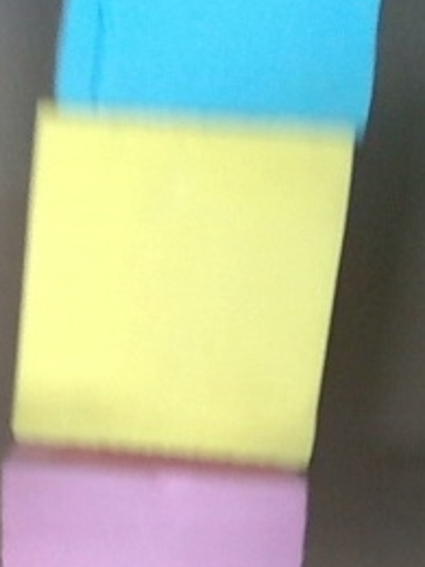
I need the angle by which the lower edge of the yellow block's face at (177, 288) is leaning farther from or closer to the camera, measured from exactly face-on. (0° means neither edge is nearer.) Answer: 0°
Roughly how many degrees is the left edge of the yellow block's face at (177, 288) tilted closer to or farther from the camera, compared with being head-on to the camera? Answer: 2° closer to the camera
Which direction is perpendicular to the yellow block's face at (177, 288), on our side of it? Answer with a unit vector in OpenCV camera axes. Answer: [0.07, -0.01, -1.00]
